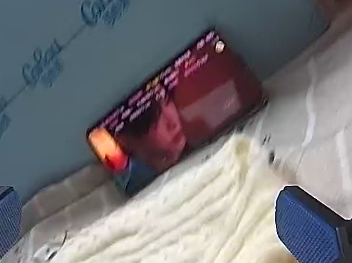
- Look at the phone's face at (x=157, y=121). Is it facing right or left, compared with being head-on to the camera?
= left
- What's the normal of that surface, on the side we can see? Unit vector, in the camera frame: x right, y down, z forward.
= [-0.47, 0.08, -0.88]
